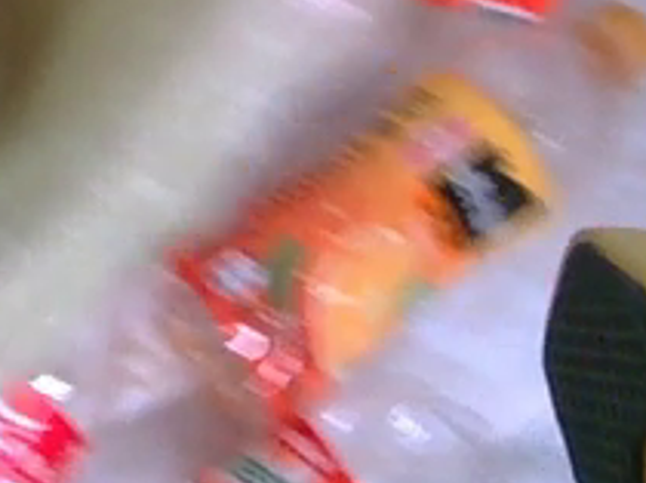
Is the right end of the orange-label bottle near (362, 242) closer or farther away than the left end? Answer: farther away
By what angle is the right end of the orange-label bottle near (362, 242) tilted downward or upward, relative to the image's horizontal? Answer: 39 degrees upward
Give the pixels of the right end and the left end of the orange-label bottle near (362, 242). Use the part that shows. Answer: (515, 120) and (211, 363)
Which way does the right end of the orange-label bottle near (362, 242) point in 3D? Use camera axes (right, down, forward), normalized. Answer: (0.73, -0.58, 0.36)
